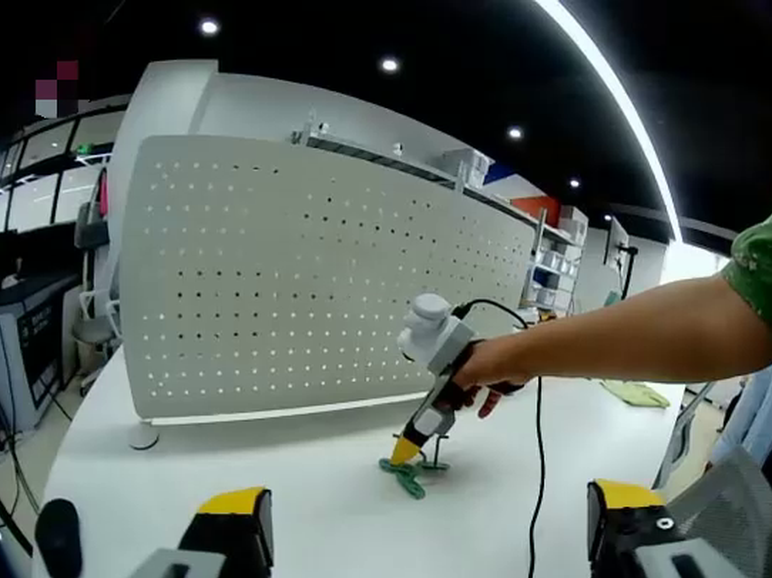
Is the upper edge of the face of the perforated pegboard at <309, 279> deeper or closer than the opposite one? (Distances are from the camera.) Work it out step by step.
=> Normal (right, down, forward): (0.48, 0.19, -0.86)
Result: Closer.
